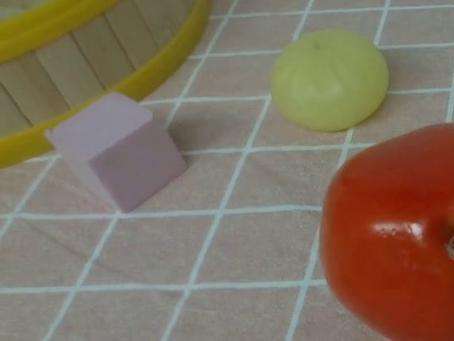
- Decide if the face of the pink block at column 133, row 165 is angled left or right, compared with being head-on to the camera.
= Right
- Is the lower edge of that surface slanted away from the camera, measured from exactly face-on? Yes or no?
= Yes
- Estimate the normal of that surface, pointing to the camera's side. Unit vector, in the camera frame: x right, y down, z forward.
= (0.58, 0.40, -0.71)
